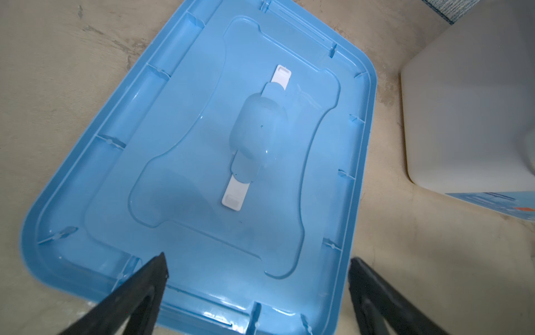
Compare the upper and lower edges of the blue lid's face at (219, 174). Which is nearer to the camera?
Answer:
The lower edge
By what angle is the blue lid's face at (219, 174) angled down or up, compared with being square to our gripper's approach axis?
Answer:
Up by 41 deg
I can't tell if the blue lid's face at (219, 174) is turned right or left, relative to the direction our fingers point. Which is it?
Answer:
Right
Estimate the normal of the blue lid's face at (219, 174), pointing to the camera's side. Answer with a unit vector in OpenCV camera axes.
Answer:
(0.35, -0.22, -0.91)
